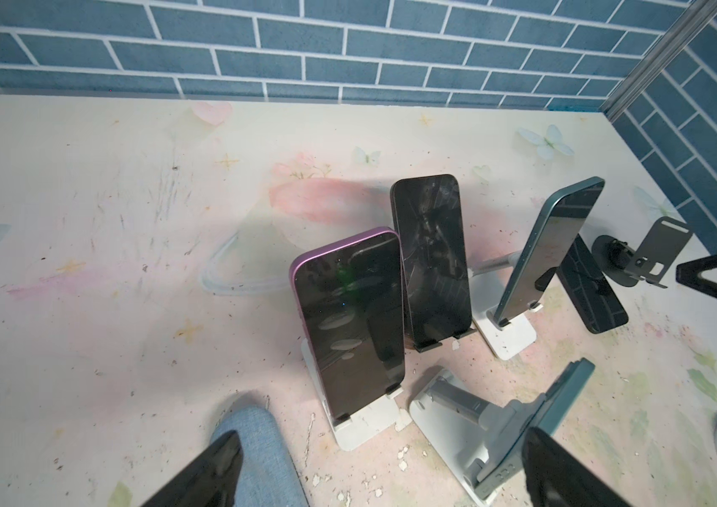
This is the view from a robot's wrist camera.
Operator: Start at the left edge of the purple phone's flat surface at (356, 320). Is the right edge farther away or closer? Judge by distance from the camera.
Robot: farther away
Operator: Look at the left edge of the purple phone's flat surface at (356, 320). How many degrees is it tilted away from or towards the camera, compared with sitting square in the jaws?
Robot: towards by 29°
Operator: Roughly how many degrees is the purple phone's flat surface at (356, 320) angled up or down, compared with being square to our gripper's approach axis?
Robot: down by 6°
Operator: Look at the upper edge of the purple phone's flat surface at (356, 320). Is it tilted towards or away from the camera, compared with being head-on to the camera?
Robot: towards
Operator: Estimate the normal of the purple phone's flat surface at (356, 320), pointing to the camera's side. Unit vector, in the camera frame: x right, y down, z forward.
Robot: (0.44, 0.41, -0.80)
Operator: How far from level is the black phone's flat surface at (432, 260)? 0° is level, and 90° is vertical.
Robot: 33°
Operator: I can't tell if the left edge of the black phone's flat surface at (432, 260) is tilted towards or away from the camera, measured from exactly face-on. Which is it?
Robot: towards
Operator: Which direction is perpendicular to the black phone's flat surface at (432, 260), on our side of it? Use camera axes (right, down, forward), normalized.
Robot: (0.27, 0.03, -0.96)
